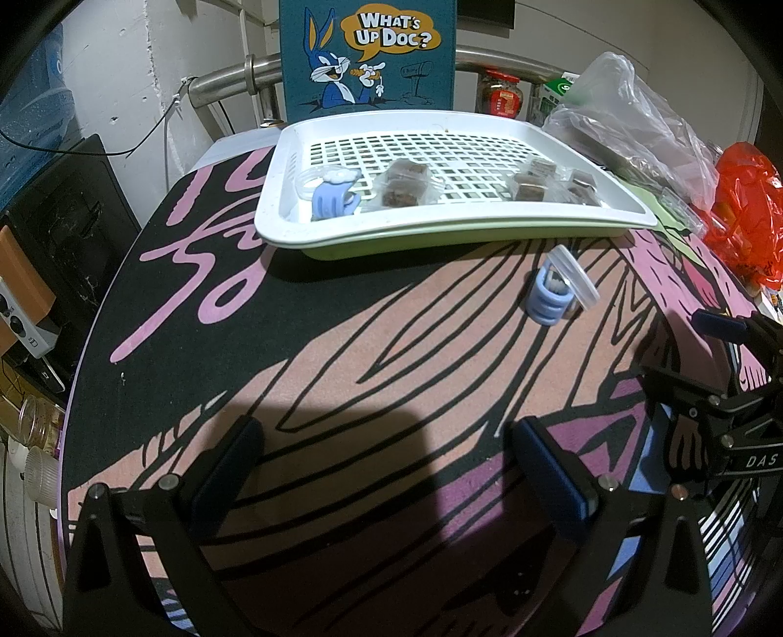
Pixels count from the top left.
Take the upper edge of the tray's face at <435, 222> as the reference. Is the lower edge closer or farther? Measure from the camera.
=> closer
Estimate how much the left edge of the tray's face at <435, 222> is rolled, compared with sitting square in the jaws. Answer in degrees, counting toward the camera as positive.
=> -2
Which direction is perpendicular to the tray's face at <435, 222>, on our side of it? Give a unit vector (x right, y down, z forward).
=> (-0.02, -0.72, -0.70)
